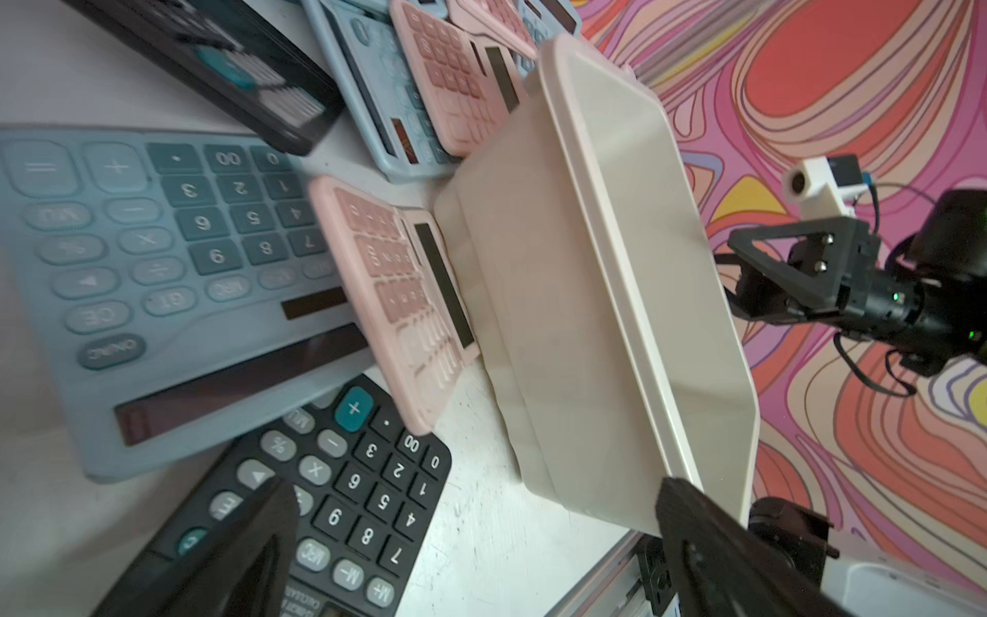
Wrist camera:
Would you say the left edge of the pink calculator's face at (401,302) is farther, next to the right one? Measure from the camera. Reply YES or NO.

NO

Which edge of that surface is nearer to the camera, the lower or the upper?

lower

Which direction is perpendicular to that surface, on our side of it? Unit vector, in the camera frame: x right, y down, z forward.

[0.92, -0.37, -0.14]

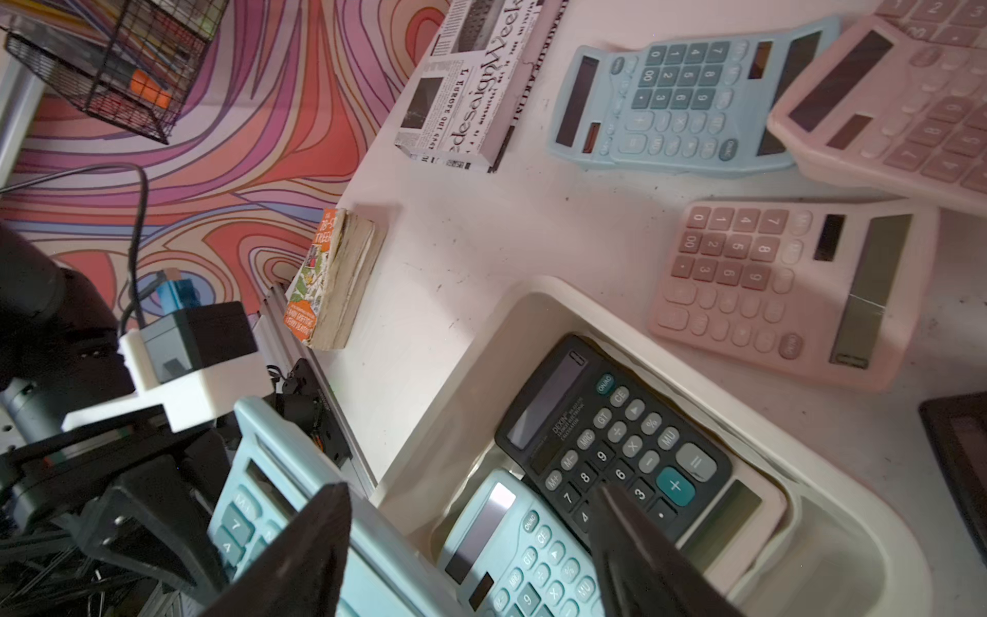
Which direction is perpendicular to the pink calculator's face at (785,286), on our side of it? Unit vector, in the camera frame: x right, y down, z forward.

[-0.60, -0.27, -0.75]

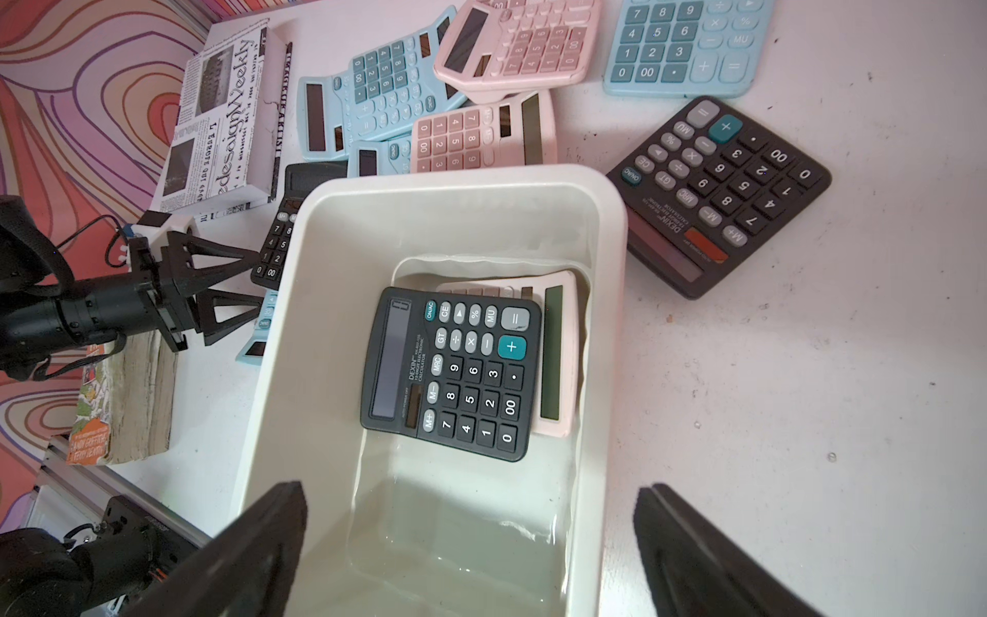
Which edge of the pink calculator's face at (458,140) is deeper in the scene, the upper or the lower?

upper

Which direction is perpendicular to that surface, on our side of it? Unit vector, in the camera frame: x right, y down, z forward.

[-0.21, -0.19, -0.96]

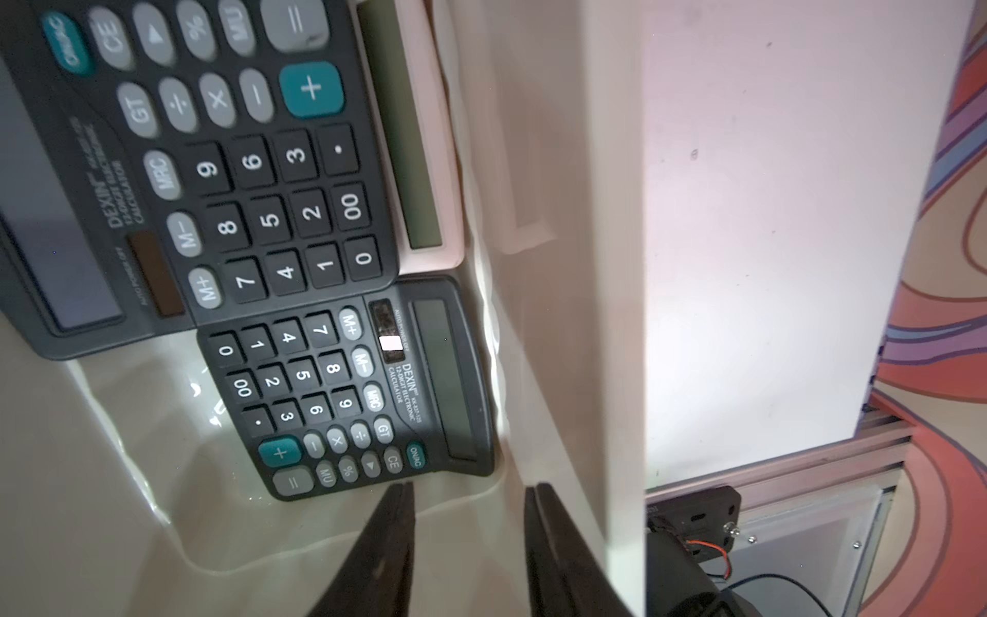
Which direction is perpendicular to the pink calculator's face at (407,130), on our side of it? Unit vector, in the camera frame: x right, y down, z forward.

[0.12, 0.35, -0.93]

